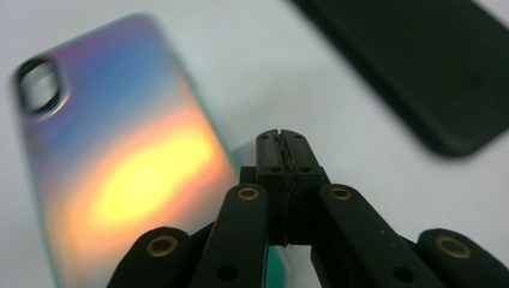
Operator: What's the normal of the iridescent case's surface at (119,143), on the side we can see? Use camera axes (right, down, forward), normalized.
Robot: (-0.02, -0.34, -0.94)
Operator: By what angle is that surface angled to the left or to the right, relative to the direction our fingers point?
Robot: 1 deg to the left.
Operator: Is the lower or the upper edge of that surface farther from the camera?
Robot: The upper edge.
